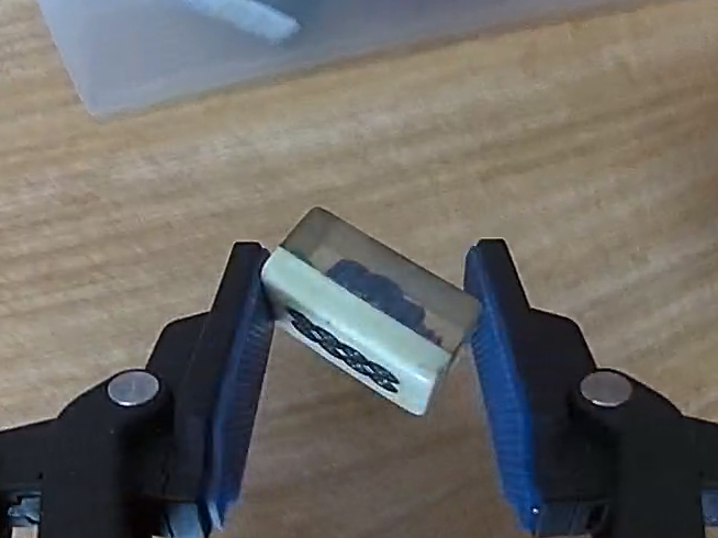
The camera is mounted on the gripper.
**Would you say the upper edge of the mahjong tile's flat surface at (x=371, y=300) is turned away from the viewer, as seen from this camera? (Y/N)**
Y

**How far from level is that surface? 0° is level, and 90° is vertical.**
3 degrees

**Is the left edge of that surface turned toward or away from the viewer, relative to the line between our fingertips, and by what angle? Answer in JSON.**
{"direction": "none", "degrees": 0}

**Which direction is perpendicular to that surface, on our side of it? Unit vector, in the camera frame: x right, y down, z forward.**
x=0.00, y=-0.45, z=-0.89

